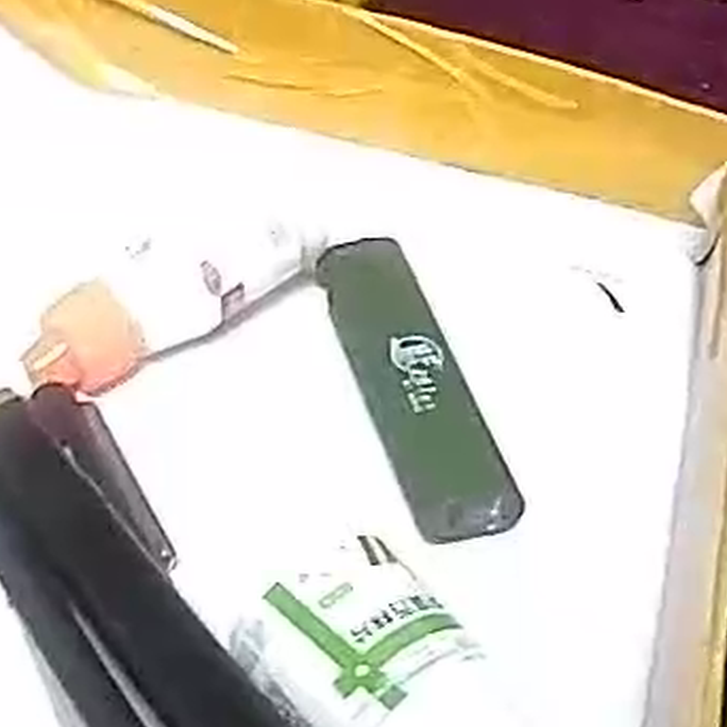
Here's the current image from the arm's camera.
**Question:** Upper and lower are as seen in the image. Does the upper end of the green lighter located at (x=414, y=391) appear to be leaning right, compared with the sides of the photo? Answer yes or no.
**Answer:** no

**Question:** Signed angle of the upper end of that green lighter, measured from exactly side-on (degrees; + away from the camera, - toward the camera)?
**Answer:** 38

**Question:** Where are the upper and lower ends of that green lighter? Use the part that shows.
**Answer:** (x=349, y=238) and (x=481, y=543)

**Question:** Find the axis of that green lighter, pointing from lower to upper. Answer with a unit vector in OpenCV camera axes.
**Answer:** (-0.30, -0.71, 0.64)

